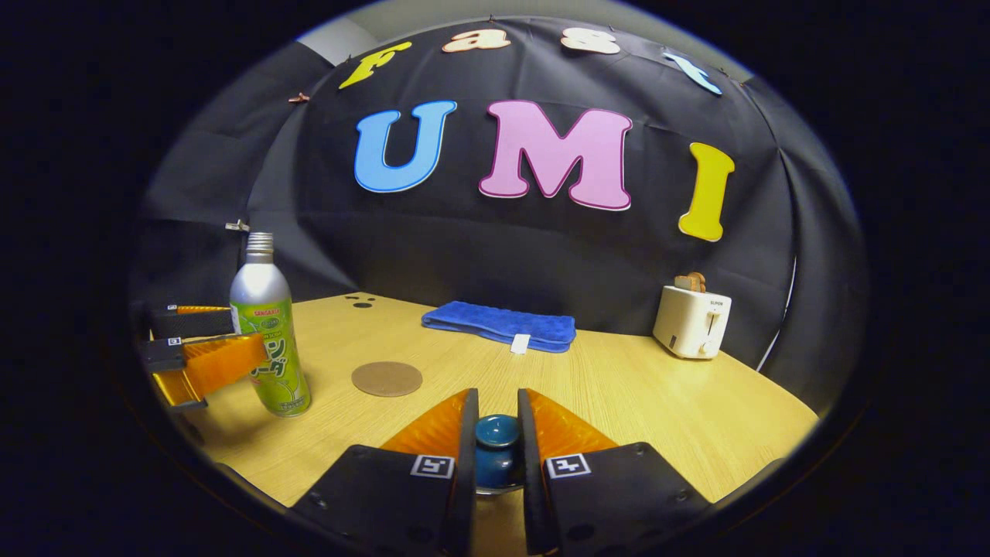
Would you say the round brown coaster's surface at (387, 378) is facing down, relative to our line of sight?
no
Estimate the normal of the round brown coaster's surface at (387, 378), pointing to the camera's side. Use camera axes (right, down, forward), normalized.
(0.14, -0.99, -0.06)
